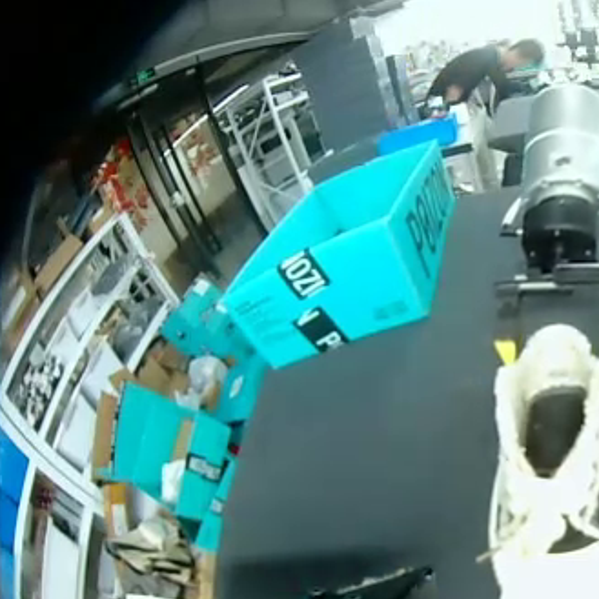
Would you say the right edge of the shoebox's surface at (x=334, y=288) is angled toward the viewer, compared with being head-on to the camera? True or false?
True

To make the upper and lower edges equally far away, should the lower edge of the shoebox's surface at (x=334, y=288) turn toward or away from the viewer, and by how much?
Turn it 36 degrees toward the viewer

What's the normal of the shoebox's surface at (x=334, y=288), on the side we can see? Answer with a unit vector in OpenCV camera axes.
x=-0.30, y=0.59, z=-0.75

